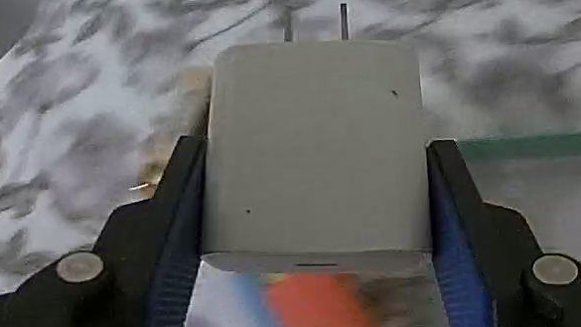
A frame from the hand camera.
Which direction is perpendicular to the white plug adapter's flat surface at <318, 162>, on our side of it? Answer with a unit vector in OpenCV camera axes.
[-0.08, -0.26, -0.96]

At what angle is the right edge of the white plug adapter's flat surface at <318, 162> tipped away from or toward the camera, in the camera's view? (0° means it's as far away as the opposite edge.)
Toward the camera by 2°.

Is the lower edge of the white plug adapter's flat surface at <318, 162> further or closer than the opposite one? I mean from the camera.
Closer.

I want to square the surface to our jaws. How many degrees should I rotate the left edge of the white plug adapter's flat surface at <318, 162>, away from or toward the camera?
Turn it toward the camera by 3°.

